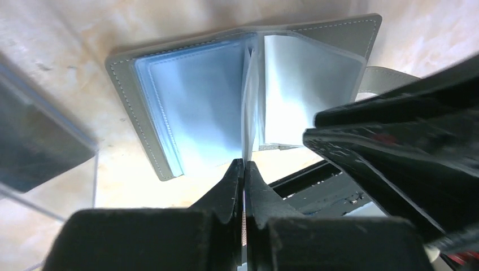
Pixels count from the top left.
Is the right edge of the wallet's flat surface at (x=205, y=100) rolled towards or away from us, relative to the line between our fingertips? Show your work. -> Normal (right, down, forward): [0.29, 0.62, -0.73]
Line between the fingertips: [1.00, 0.00, -0.02]
Result: away from us
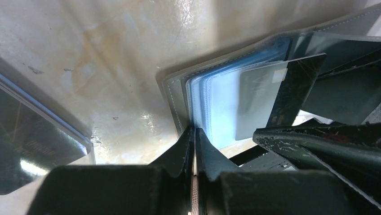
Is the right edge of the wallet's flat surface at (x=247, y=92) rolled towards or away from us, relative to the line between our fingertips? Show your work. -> Normal (right, down, forward): [0.23, 0.69, -0.69]
Line between the fingertips: [1.00, 0.00, -0.02]
Result: away from us
